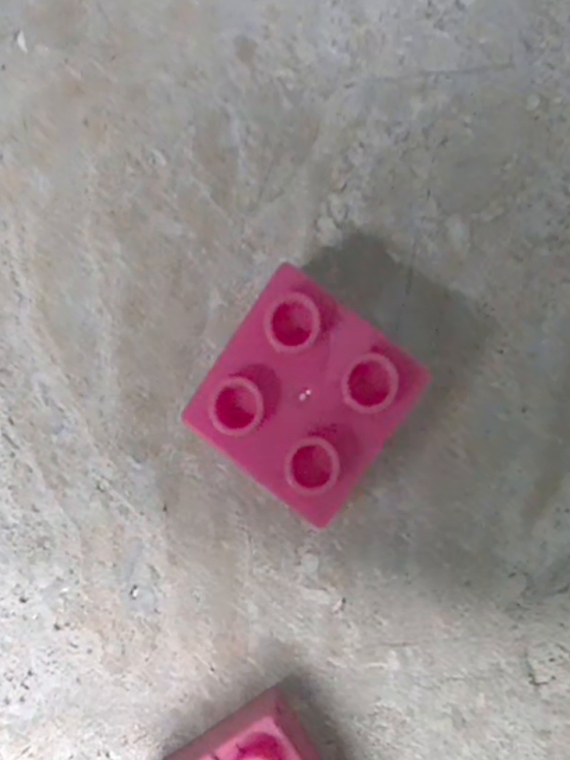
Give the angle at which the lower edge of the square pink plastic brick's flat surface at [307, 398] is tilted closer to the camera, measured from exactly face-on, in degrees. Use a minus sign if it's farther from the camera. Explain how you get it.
Normal (right, down, forward): (0.01, 0.00, -1.00)
Result: -1
